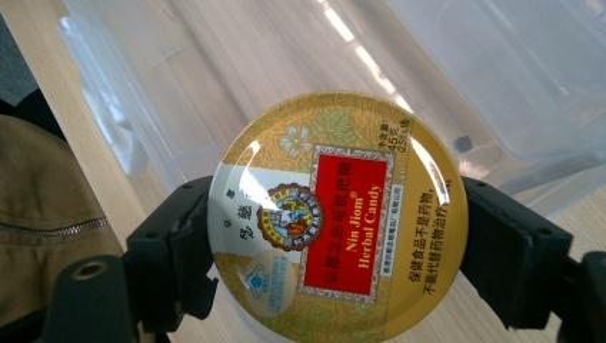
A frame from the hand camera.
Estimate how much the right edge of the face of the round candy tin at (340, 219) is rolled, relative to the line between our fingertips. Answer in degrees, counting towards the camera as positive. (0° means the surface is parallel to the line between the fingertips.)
6
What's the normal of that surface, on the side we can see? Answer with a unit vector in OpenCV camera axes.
x=-0.09, y=0.02, z=-1.00
